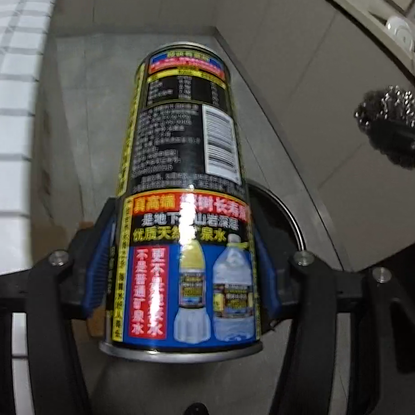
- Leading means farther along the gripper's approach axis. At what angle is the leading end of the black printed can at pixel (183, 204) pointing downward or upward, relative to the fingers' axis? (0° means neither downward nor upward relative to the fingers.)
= 39 degrees upward
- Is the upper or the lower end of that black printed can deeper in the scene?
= the upper end
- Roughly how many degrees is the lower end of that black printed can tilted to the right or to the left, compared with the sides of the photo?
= 3 degrees to the left
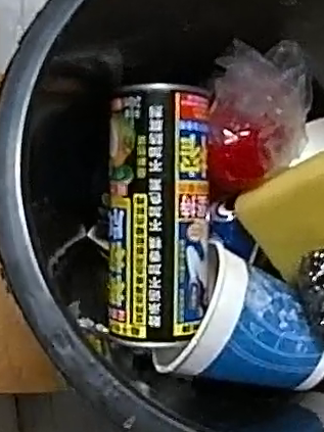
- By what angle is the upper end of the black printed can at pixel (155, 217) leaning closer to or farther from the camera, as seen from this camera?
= 0 degrees
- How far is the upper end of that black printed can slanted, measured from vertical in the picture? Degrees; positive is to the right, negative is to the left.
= -1
